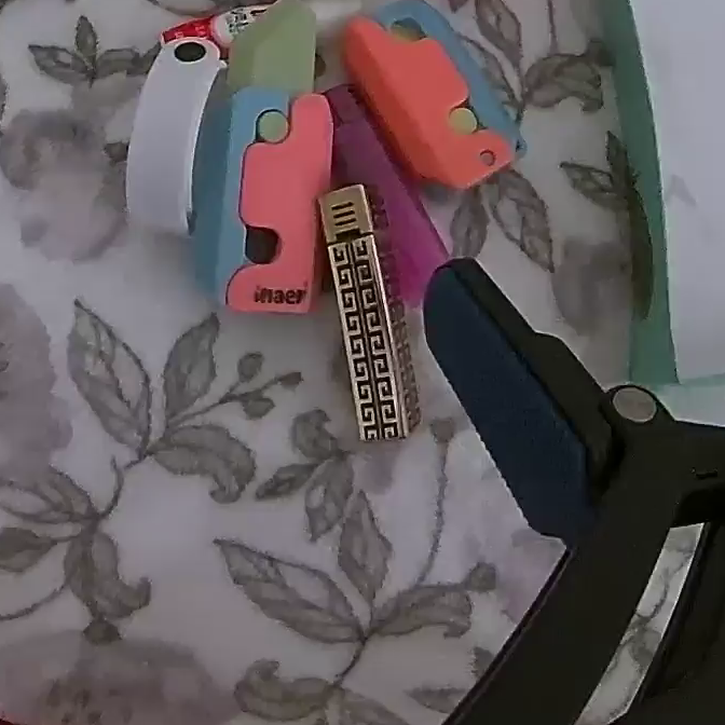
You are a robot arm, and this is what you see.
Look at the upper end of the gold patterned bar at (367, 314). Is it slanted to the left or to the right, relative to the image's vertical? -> left
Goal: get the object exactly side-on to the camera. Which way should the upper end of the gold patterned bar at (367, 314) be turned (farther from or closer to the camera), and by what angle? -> turn it 12° farther from the camera
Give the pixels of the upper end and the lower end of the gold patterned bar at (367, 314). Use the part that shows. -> (341, 186) and (388, 443)
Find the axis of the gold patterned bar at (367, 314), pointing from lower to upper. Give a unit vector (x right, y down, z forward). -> x=-0.19, y=-0.95, z=-0.26
